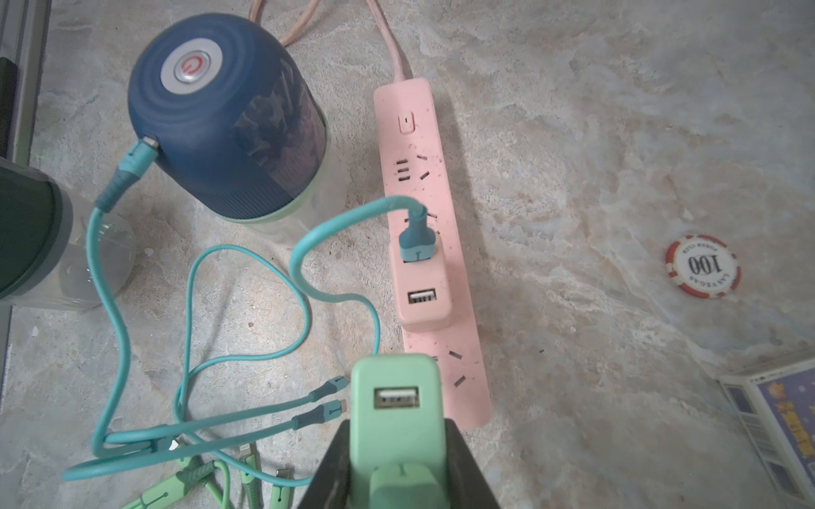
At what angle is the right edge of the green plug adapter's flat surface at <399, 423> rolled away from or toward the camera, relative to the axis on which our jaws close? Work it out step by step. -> Normal (right, down, forward): [0.09, -0.36, -0.93]
Line between the fingertips: [1.00, 0.01, 0.04]
Result: Away by 3 deg
